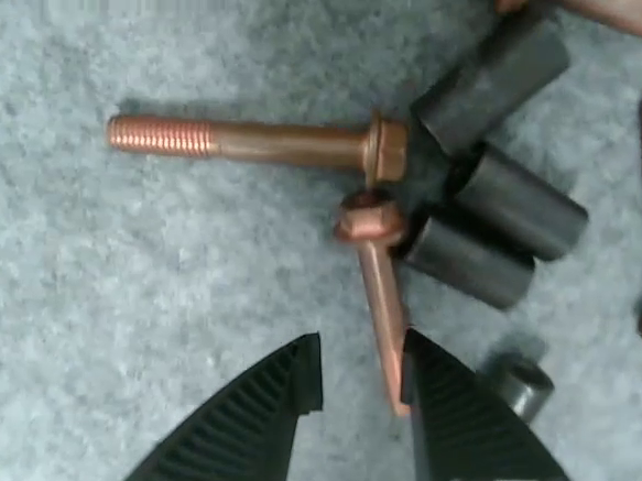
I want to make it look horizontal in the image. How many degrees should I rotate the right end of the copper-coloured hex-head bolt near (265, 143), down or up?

turn it 4 degrees up

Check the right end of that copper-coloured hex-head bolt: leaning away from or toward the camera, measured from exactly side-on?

toward the camera

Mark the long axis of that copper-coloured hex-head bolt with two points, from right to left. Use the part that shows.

(406, 153) and (107, 130)

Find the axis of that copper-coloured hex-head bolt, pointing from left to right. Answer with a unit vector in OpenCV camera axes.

x=0.99, y=0.08, z=-0.13

